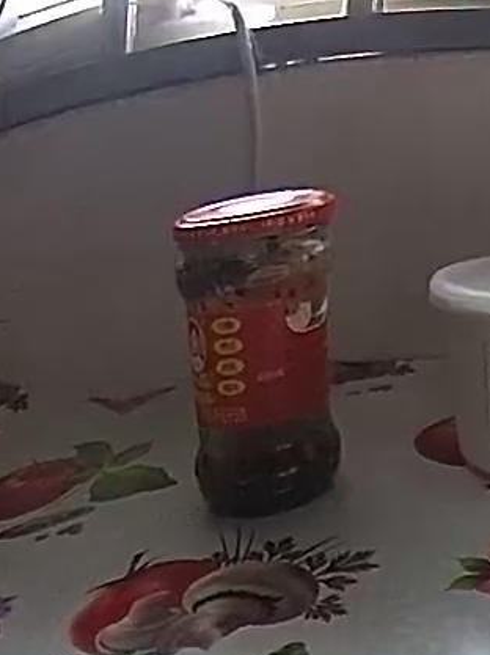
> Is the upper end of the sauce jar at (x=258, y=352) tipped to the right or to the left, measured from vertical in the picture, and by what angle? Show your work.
Ends: upper (x=257, y=193); lower (x=269, y=513)
Result: 2 degrees left.
